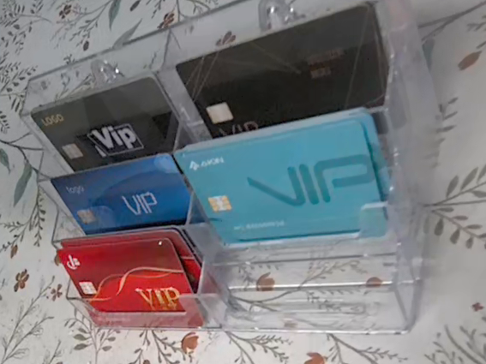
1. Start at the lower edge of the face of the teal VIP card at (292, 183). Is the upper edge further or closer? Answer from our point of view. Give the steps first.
Normal (right, down, forward): x=-0.32, y=0.63, z=-0.70
Result: closer
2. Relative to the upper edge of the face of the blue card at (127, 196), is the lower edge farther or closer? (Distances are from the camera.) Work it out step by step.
Normal (right, down, forward): x=-0.32, y=0.61, z=-0.72
Result: farther
